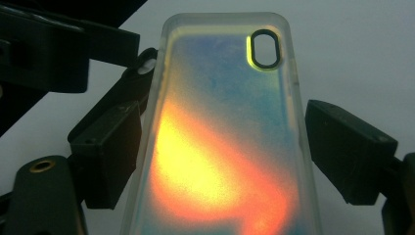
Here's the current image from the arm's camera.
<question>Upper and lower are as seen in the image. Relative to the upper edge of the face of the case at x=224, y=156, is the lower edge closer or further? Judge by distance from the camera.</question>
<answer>Closer</answer>
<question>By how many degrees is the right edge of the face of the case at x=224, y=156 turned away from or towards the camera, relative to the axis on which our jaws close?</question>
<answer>Towards the camera by 5 degrees</answer>
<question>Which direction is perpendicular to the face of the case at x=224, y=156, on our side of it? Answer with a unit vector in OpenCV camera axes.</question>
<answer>x=-0.07, y=-0.37, z=-0.93</answer>
